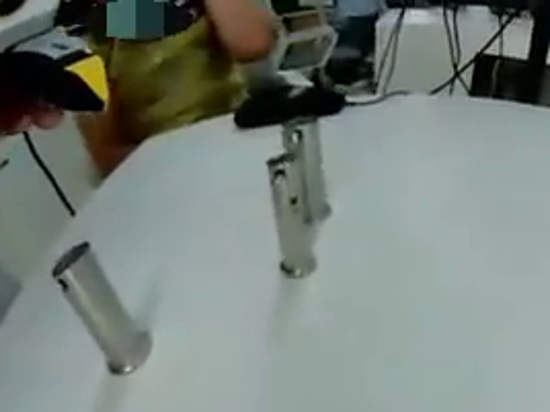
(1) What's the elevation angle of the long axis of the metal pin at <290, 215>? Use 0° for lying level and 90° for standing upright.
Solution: 86 deg
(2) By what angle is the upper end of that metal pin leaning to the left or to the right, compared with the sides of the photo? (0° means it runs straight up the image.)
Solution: 8 deg to the left
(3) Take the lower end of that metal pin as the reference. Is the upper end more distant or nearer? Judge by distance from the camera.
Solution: nearer
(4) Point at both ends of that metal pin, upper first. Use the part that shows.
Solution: <283, 154> and <300, 277>
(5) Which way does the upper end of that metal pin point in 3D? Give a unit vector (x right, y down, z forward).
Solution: [-0.17, -0.84, -0.51]
